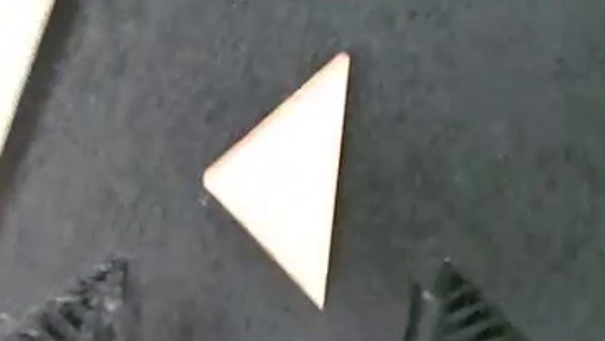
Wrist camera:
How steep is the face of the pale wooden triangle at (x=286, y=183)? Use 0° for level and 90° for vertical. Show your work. Normal (right, down, forward): [0.22, 0.31, -0.93]
Up: [0.16, 0.27, -0.95]
Result: 4 degrees
